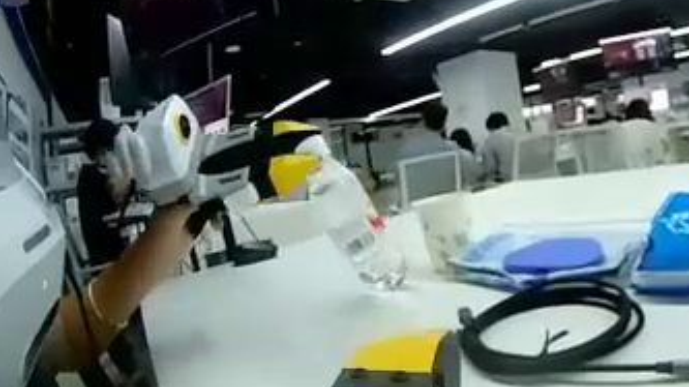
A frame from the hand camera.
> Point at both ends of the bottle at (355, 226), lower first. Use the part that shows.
(395, 288) and (320, 162)
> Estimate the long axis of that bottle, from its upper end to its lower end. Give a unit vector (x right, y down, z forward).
[0.46, 0.80, 0.38]
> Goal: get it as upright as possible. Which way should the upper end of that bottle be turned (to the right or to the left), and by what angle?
Turn it to the right by 19 degrees.
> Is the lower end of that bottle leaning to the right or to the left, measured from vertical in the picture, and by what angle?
To the right by 31 degrees.
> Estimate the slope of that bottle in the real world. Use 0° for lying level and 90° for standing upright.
62 degrees.
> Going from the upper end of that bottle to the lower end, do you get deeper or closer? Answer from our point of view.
Deeper.
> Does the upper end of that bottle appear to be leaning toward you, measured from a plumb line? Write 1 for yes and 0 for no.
1
